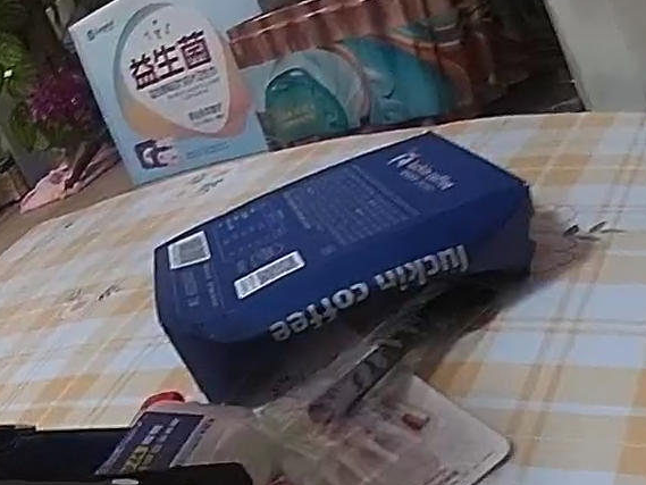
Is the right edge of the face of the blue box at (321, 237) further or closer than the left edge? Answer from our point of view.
closer
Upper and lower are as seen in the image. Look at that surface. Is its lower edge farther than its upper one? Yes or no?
no
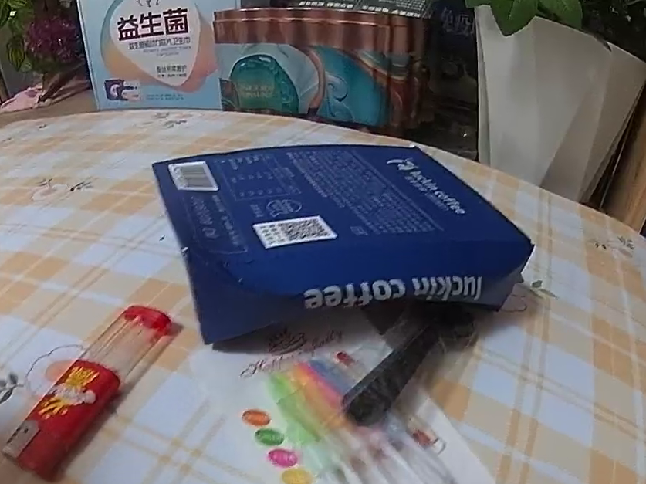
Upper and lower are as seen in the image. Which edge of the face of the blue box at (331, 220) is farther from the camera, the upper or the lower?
upper
